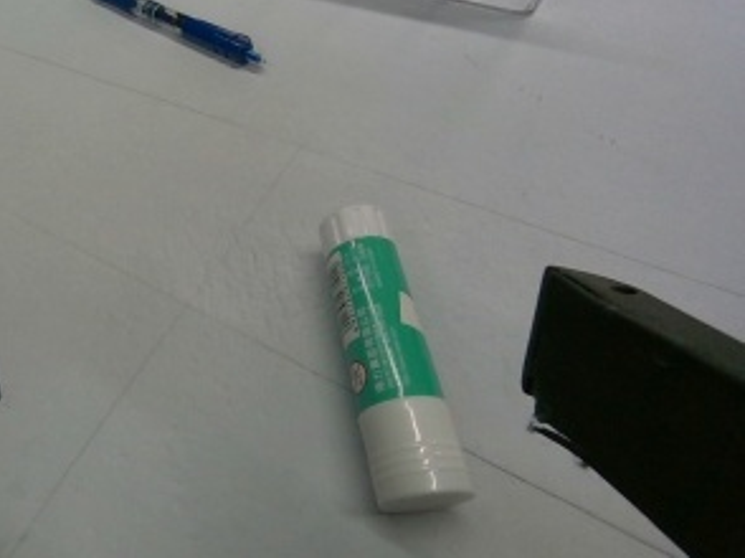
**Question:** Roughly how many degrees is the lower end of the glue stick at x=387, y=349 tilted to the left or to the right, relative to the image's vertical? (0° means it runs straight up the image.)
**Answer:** right by 16°

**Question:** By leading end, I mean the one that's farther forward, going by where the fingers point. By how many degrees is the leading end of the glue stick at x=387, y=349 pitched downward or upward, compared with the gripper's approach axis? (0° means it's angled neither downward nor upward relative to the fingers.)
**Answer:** up by 41°

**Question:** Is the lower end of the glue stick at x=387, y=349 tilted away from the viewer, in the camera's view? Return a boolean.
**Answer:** false

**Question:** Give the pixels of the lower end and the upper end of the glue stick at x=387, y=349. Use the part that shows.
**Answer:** x=431, y=509 and x=347, y=208

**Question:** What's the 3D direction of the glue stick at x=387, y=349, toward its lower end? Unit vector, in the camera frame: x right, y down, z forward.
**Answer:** (0.24, 0.87, -0.43)

